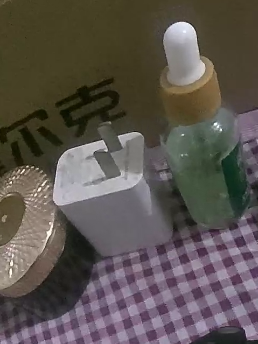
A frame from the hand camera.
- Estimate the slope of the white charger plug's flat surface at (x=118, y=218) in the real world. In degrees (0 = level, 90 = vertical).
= 89°
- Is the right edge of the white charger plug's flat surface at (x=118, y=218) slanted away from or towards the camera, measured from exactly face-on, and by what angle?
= 1° away
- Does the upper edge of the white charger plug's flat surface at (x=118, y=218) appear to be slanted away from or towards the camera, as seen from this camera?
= towards
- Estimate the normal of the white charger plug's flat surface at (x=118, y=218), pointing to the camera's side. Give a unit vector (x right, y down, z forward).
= (-0.01, 0.78, -0.63)
